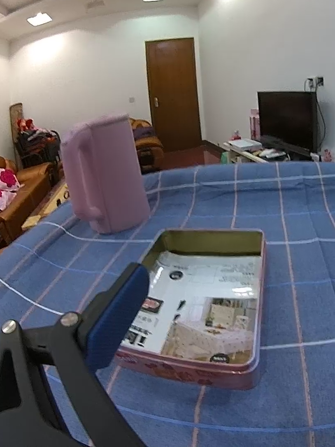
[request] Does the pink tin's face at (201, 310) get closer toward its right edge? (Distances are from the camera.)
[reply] Yep
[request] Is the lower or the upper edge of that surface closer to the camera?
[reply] Lower
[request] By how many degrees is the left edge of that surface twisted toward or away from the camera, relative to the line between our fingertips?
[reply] 3° away
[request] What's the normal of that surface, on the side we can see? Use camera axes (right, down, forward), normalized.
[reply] x=-0.19, y=-0.86, z=-0.47
